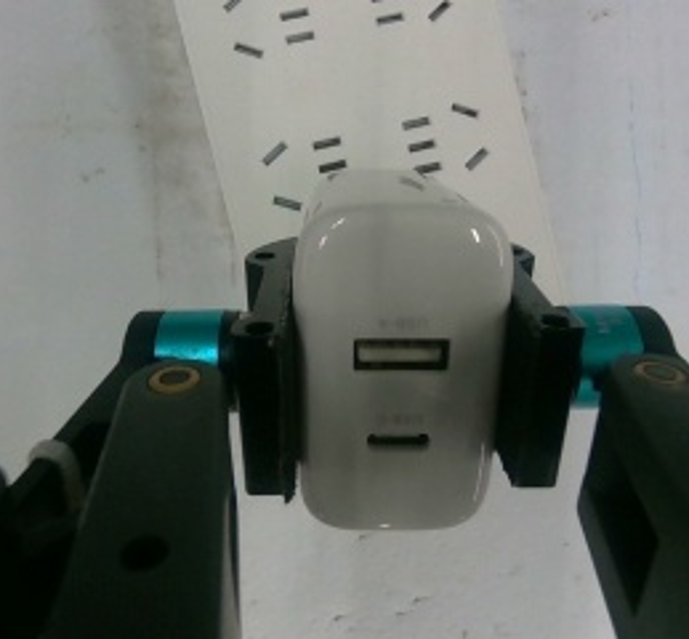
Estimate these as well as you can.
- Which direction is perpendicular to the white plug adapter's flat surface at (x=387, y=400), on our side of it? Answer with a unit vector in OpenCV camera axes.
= [-0.01, 0.29, -0.96]
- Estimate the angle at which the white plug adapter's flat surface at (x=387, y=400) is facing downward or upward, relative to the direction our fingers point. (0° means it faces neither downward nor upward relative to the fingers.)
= 1 degree upward
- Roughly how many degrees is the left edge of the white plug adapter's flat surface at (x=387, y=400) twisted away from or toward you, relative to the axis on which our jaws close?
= 2 degrees away from me
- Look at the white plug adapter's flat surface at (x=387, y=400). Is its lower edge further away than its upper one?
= Yes
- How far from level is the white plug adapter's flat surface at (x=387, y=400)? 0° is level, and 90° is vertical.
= 18 degrees
